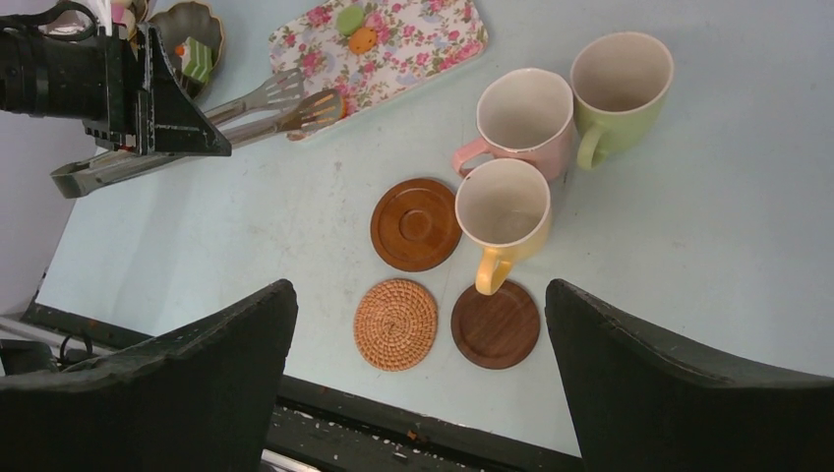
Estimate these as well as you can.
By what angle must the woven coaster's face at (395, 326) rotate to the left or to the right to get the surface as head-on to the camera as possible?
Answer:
turn it right by 23 deg
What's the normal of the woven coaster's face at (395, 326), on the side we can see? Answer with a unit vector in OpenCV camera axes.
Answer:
x=-0.34, y=-0.27, z=-0.90
